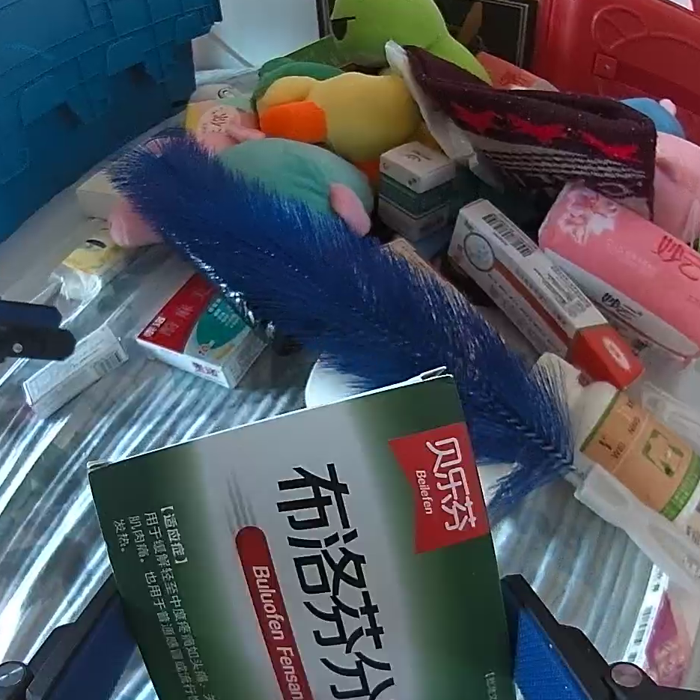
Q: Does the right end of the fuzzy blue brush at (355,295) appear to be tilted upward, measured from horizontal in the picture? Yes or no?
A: No
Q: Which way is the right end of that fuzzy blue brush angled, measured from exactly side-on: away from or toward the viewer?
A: Toward
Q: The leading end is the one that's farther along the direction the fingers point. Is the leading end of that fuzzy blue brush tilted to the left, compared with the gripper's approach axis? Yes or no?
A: Yes
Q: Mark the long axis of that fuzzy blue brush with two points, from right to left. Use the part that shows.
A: (577,459) and (114,164)
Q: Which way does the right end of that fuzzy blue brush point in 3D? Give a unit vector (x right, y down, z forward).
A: [0.75, 0.54, -0.37]
